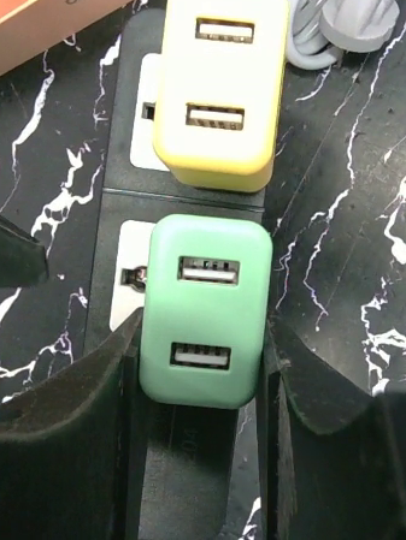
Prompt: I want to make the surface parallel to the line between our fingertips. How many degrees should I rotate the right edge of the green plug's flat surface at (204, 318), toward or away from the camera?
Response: 0°

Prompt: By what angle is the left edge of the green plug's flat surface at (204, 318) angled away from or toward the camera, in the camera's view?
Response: Away by 3°

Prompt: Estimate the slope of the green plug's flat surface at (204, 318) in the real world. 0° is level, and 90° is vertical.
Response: 16°

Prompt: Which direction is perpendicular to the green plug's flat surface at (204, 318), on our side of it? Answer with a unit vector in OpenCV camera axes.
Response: [-0.05, 0.05, -1.00]

